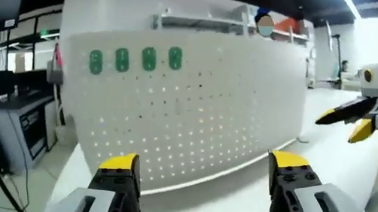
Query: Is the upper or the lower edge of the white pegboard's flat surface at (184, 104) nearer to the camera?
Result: Upper
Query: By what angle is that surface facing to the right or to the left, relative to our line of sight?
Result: 20 degrees right
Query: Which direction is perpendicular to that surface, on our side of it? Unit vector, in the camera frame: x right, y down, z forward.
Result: [0.35, 0.22, -0.91]
